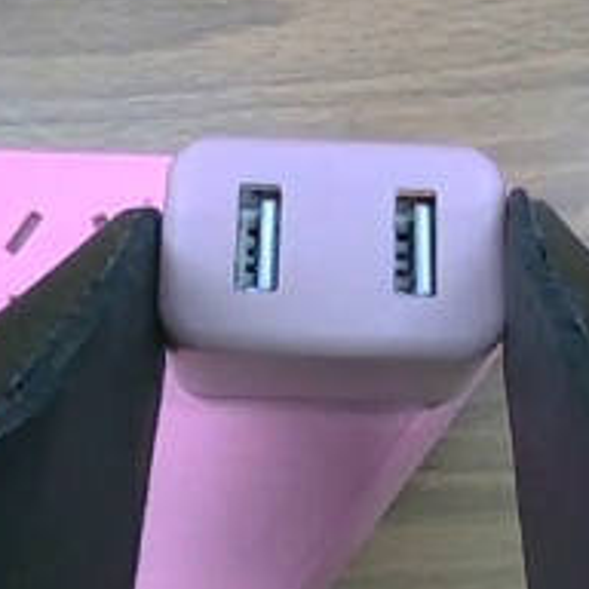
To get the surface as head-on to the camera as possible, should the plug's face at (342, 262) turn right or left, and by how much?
0 deg
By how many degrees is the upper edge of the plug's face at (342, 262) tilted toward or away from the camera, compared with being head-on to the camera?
9 deg away from the camera
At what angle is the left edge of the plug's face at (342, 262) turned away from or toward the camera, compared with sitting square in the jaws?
3 deg toward the camera
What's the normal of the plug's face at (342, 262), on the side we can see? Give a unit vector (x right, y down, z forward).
[-0.03, -0.14, -0.99]
